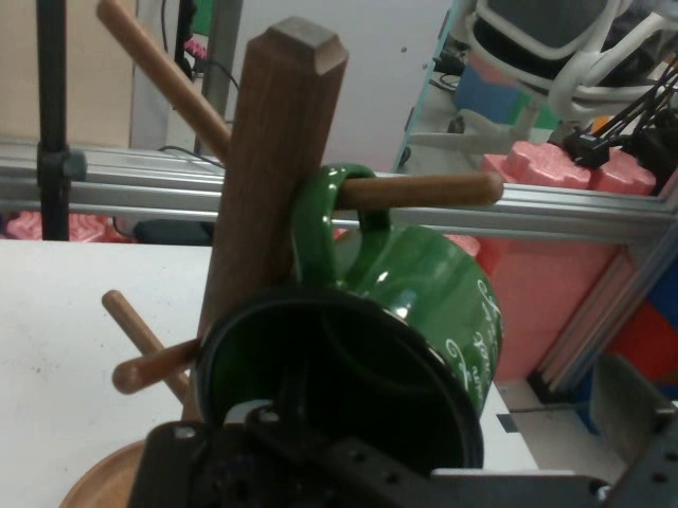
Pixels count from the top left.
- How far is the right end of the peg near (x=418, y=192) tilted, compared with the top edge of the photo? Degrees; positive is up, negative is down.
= 2
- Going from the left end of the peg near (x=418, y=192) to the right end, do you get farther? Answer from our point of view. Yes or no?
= no
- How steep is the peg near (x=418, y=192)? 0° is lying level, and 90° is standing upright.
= 35°
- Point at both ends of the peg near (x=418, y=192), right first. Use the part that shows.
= (x=502, y=188) and (x=336, y=195)
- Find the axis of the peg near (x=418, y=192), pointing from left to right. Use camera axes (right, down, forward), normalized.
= x=0.85, y=0.01, z=-0.53
